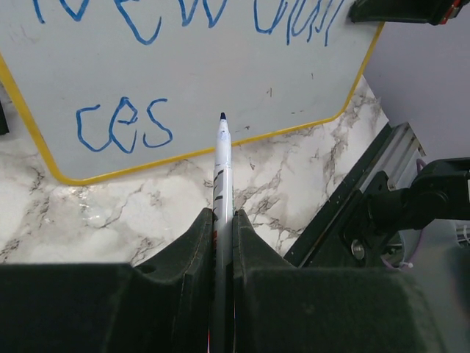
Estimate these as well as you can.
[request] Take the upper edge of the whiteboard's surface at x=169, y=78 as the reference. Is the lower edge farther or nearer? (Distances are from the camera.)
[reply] Farther
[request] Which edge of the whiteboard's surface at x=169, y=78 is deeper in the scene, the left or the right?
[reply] The right edge
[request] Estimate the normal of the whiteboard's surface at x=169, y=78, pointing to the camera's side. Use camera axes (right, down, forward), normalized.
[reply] x=0.46, y=0.69, z=-0.56
